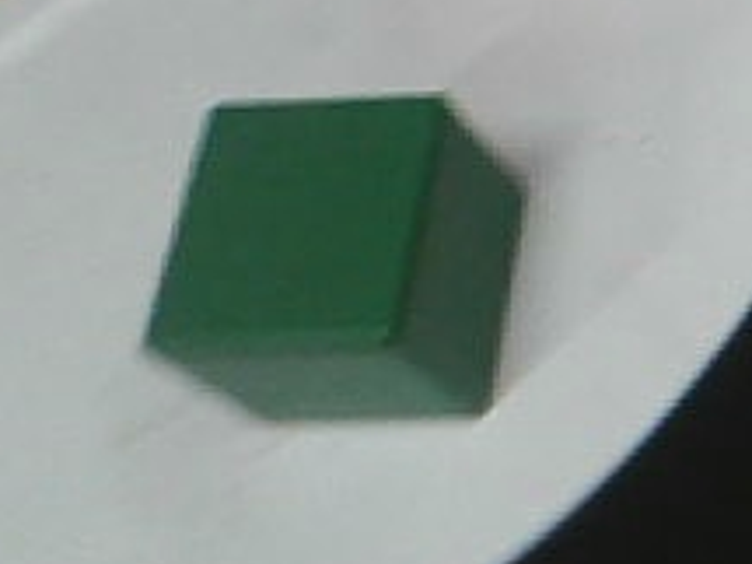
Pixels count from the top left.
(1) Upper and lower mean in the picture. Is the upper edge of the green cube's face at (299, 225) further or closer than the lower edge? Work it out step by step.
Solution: Normal (right, down, forward): (-0.42, -0.32, -0.85)
Result: Further
